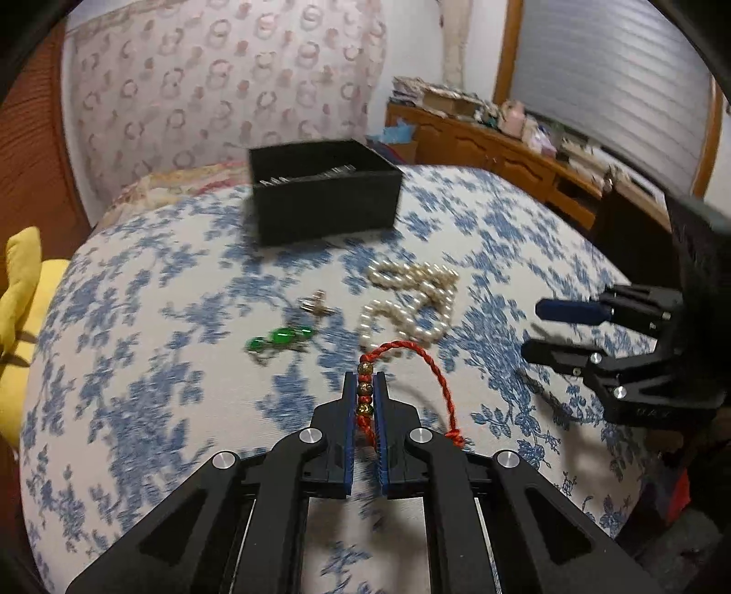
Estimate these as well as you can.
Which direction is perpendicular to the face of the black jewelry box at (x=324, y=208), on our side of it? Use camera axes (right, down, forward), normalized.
(0.37, 0.70, -0.61)
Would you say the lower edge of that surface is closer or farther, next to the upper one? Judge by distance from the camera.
farther
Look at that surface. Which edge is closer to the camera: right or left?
the left edge
